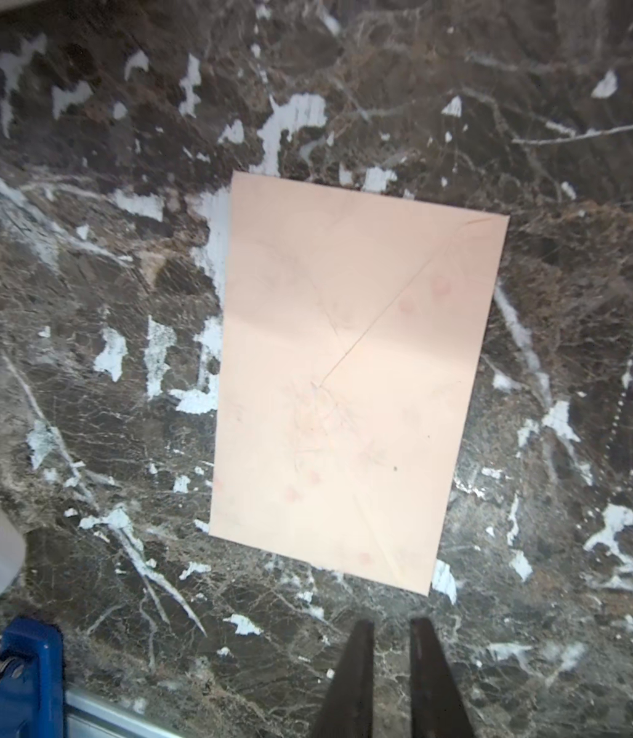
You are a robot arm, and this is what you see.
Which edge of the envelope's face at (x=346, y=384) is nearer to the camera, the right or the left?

right

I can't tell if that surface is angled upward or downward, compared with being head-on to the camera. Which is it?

down

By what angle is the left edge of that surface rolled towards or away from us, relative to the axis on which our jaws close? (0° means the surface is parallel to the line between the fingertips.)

away by 12°

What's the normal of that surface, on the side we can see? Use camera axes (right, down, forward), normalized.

(-0.36, 0.22, -0.91)

